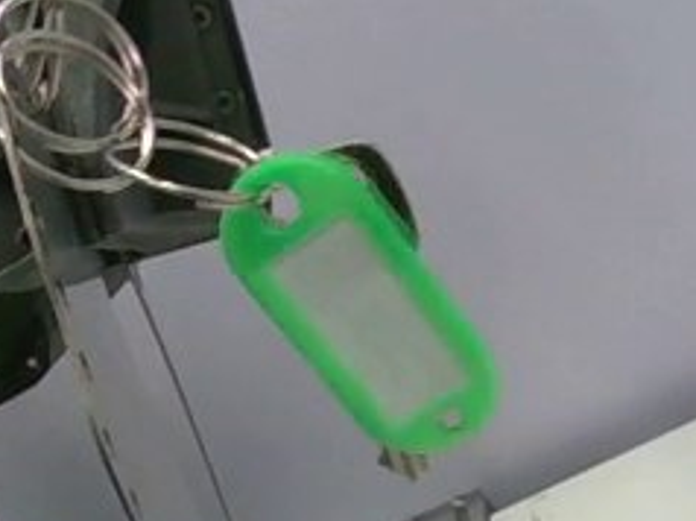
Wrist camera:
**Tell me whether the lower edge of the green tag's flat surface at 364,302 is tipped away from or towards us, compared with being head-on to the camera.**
away from us

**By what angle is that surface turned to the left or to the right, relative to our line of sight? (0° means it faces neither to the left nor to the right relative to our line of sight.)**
7 degrees to the left

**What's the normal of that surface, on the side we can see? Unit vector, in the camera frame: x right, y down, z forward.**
[-0.13, 0.31, -0.94]

